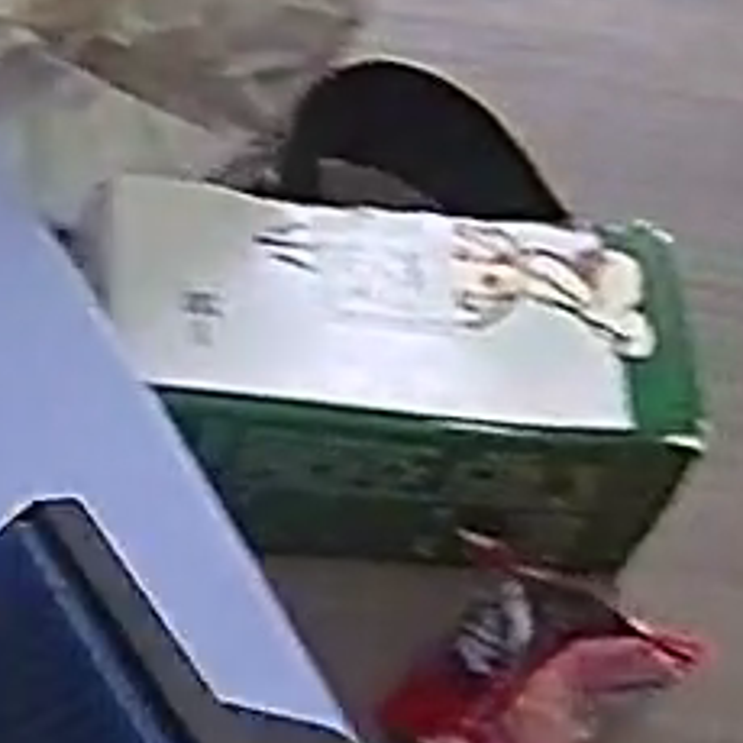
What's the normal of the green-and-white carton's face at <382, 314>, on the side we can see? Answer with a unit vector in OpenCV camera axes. (0.25, -0.63, -0.73)
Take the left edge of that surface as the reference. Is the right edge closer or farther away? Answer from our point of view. Farther away
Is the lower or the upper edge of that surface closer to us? The lower edge
